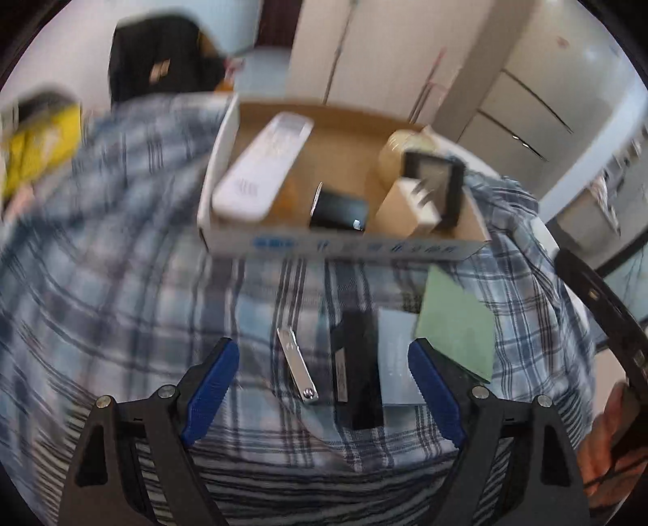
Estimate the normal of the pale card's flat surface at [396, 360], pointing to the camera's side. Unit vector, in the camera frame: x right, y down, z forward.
x=0.24, y=-0.51, z=-0.83
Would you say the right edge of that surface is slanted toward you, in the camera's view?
No.
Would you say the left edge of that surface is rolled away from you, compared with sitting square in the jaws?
No.
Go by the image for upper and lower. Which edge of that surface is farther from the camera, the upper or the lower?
The upper edge.
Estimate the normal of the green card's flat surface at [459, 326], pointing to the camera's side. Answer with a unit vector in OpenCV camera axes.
x=0.34, y=-0.48, z=-0.81
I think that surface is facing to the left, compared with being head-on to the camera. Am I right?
No.
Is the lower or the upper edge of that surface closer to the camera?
The lower edge.
